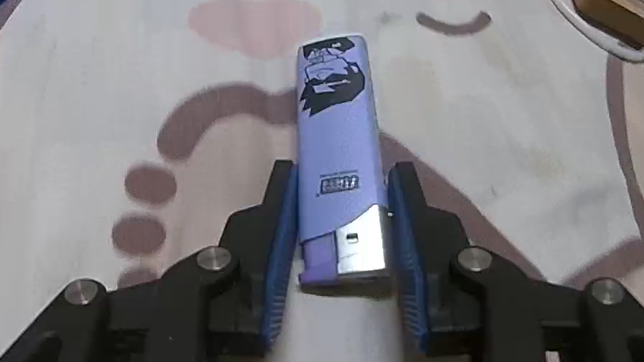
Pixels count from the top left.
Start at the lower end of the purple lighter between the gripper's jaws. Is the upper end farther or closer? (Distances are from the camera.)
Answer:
Farther.
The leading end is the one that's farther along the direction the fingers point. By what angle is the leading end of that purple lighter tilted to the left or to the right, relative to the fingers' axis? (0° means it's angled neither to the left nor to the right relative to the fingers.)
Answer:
5 degrees left.
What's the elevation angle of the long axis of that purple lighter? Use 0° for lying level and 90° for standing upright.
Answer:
0 degrees.
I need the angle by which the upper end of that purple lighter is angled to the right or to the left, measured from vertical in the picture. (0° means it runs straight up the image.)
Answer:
5 degrees left.
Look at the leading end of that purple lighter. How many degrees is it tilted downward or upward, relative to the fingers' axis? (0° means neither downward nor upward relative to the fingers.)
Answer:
34 degrees up.
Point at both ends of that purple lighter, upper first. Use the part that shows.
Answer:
x=329, y=37 and x=350, y=283
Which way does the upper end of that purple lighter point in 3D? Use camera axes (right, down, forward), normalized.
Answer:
[-0.05, -0.90, 0.43]
